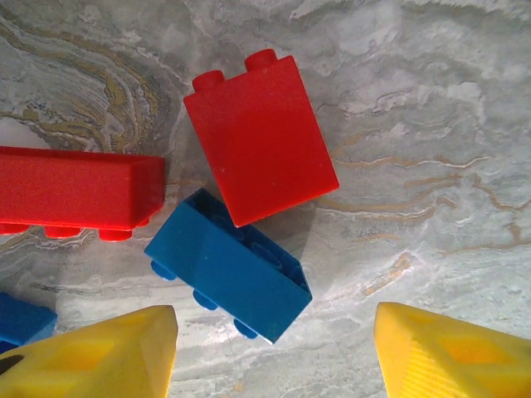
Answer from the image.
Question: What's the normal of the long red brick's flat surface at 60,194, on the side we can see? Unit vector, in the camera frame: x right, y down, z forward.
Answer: [0.03, 0.16, -0.99]

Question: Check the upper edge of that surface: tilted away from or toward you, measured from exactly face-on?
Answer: toward

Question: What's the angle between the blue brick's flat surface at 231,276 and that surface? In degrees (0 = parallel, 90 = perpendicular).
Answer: 2°

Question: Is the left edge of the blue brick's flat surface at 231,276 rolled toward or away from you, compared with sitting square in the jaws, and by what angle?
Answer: toward by 4°

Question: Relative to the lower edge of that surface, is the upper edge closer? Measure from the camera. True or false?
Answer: true

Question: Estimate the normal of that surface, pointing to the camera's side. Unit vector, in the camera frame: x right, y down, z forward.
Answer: [0.05, 0.12, -0.99]

